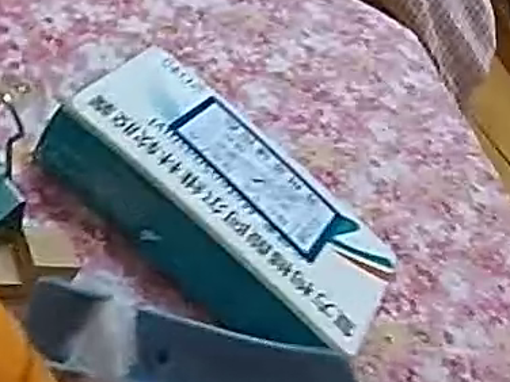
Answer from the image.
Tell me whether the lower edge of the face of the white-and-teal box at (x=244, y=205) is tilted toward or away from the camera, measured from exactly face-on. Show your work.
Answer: Normal (right, down, forward): (0.55, -0.63, -0.55)
Result: toward the camera
